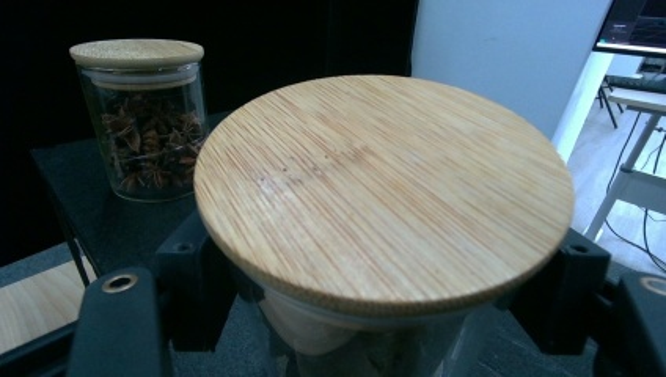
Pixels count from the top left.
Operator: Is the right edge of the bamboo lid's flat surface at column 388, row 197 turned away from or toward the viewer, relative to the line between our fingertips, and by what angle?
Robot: 0 degrees
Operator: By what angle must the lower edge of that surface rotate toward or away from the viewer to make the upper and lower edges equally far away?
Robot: Turn it away from the viewer by 48 degrees
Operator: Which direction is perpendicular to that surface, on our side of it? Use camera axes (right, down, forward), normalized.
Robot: (0.01, -0.75, -0.66)
